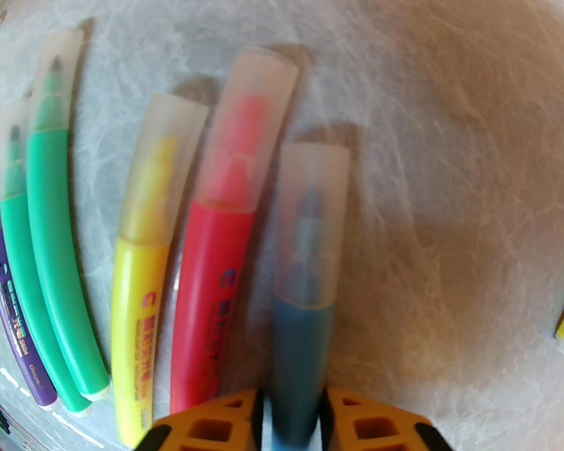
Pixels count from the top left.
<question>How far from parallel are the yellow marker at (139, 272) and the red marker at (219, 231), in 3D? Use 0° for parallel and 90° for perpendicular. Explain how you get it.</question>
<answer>Ends: upper (180, 97); lower (136, 447)
Axis, lower to upper (right, down, forward): (0.28, -0.95, -0.13)
Other ends: upper (271, 51); lower (187, 416)
Other axis, lower to upper: (0.26, -0.96, -0.10)
Result: 2°</answer>
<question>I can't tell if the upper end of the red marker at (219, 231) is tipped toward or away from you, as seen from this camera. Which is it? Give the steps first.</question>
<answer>Ends: upper (271, 51); lower (187, 416)
Axis, lower to upper (right, down, forward): (0.26, -0.96, -0.10)
Result: toward</answer>
